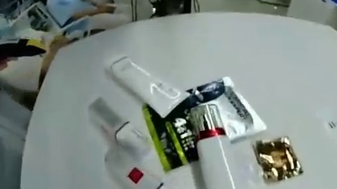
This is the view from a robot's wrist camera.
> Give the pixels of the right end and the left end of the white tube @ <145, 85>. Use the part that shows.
<179, 108> and <112, 63>
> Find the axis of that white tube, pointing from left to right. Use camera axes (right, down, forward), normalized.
[0.76, 0.49, -0.42]
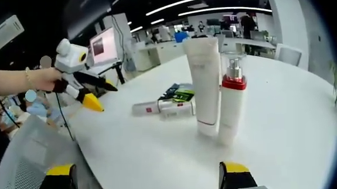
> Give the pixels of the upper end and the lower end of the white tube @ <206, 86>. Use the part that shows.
<198, 38> and <207, 135>
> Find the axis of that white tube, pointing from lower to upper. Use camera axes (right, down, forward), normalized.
[-0.19, -0.91, -0.37]
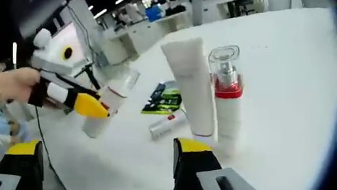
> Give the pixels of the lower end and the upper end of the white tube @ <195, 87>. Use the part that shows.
<204, 137> and <180, 39>
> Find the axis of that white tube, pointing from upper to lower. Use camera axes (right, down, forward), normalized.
[0.30, 0.84, 0.46]
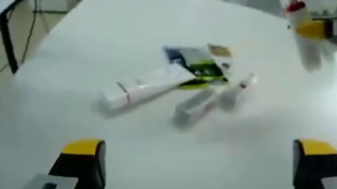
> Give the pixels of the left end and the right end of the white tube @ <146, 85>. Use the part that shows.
<101, 102> and <192, 68>
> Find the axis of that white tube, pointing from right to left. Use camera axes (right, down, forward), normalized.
[-0.69, 0.33, -0.64]
